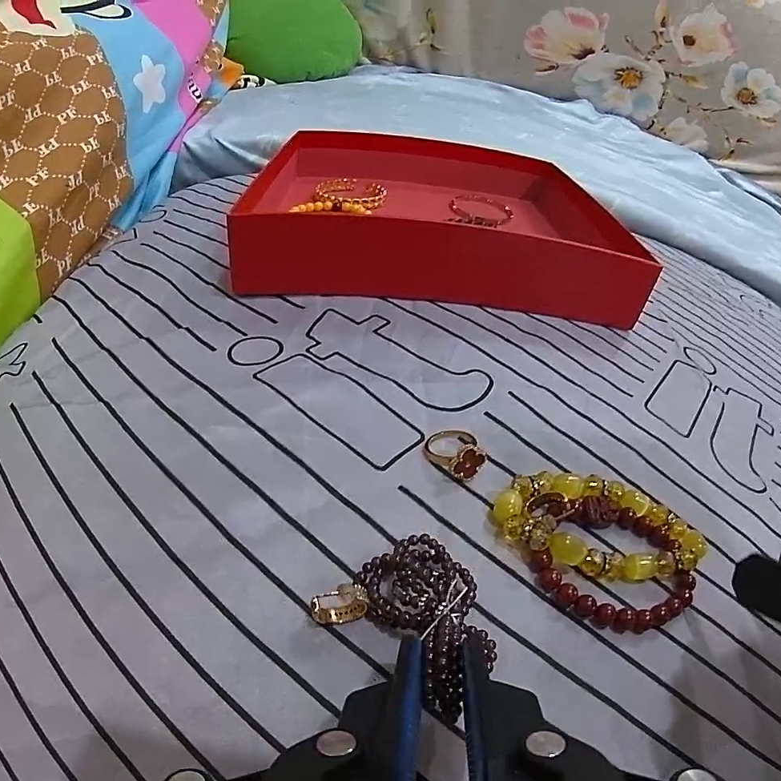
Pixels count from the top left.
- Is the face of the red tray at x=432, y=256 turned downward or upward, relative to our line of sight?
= Down.
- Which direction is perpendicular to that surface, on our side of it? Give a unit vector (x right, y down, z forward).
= (0.03, 0.67, -0.74)
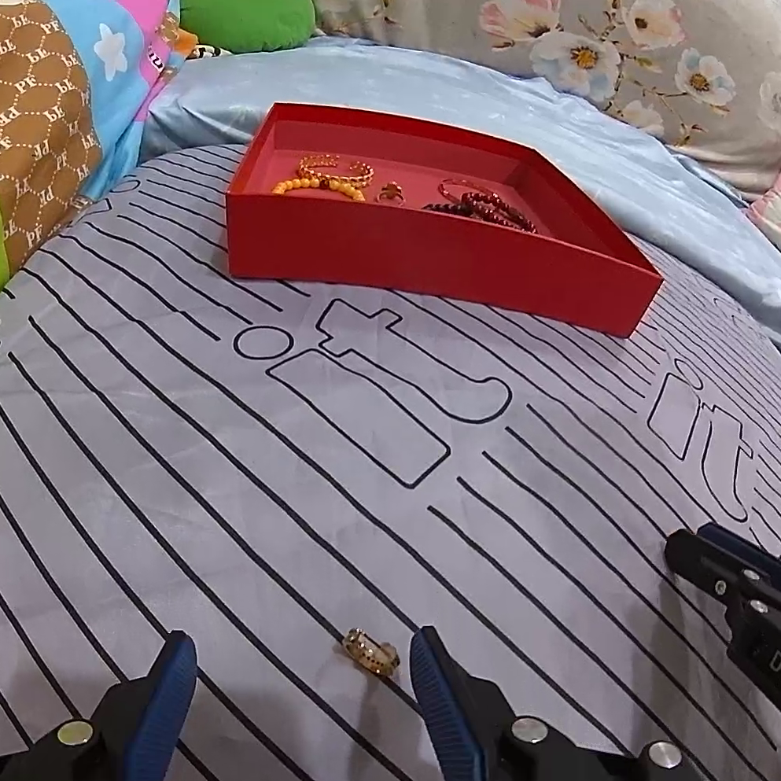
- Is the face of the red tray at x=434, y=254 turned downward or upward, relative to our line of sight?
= Down.
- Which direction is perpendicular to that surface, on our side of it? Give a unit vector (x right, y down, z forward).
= (0.06, 0.74, -0.67)
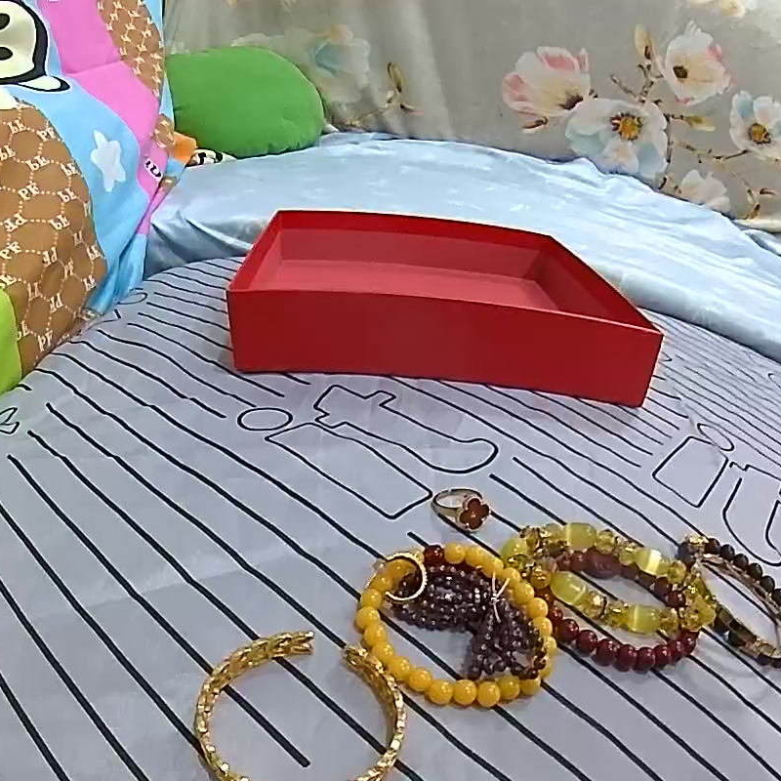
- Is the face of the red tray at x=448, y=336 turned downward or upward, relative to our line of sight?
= Down.
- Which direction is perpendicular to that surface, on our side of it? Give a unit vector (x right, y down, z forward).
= (0.04, 0.48, -0.88)
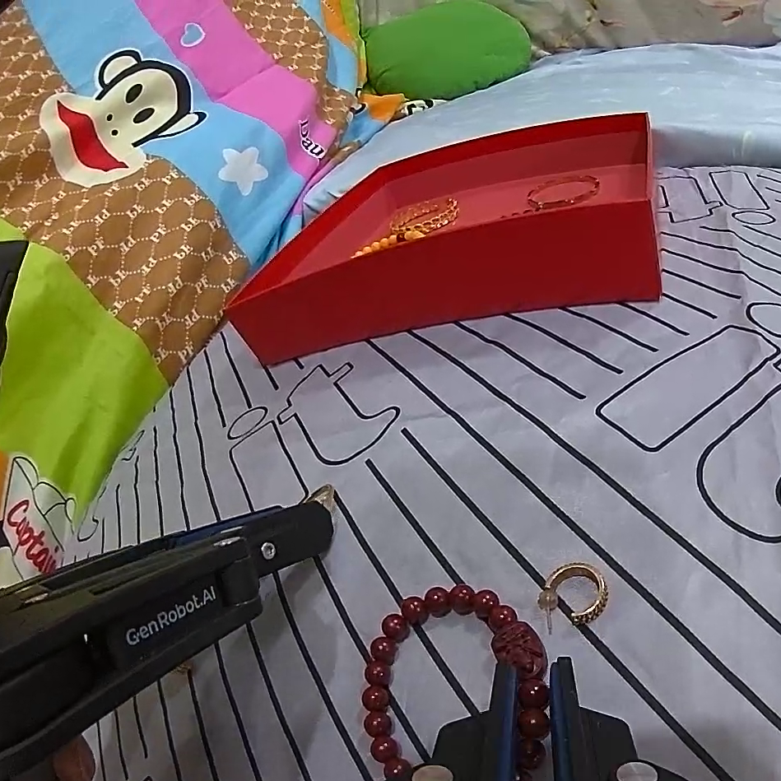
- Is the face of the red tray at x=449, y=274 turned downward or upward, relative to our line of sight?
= Down.
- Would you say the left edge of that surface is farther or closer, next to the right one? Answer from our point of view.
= Farther.
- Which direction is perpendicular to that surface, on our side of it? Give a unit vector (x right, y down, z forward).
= (-0.32, 0.70, -0.64)
